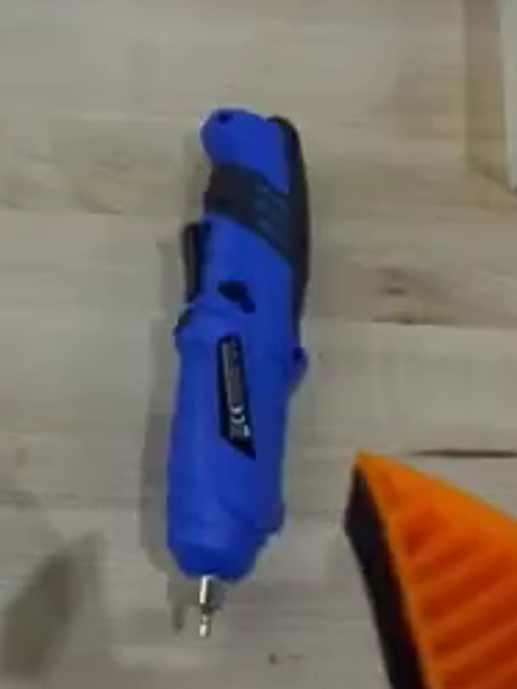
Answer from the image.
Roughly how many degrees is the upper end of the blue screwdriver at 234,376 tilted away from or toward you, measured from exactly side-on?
away by 19°

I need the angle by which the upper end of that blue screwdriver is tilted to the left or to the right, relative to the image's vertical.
right by 6°

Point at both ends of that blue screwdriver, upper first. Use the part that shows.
261,110 and 209,635

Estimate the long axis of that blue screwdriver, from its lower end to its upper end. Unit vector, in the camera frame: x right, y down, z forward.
[0.08, -0.94, 0.33]

